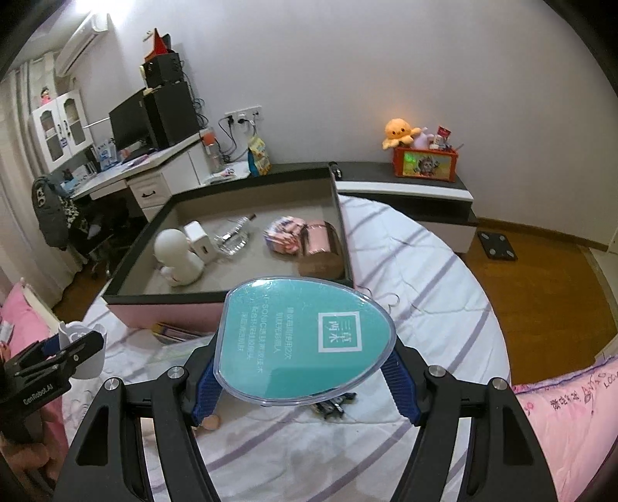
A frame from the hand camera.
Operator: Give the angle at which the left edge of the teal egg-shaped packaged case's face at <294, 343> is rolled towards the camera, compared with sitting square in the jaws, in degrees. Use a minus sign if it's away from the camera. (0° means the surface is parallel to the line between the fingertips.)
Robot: -5
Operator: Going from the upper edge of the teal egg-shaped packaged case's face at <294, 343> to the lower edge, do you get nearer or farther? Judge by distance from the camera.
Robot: nearer
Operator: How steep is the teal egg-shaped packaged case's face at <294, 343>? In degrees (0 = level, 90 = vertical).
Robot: 9°
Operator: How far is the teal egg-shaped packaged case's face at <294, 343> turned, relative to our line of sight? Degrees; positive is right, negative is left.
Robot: -8
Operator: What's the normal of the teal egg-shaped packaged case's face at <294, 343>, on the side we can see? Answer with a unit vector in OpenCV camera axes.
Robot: [-0.07, -0.63, -0.77]
